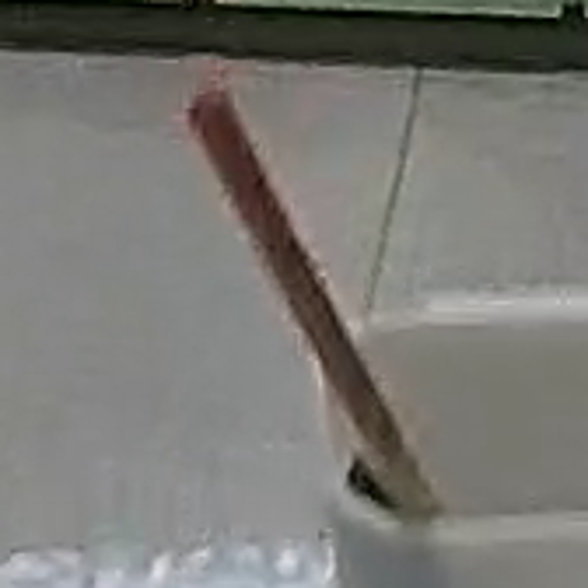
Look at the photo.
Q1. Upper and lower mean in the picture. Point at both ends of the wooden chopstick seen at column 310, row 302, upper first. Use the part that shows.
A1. column 198, row 82 and column 426, row 520

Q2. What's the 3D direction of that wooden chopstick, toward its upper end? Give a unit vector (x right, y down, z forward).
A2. [-0.31, -0.58, -0.76]

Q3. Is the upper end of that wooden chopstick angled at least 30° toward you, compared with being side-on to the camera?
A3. yes

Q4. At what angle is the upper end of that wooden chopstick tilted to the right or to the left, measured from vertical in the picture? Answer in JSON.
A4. {"direction": "left", "degrees": 28}

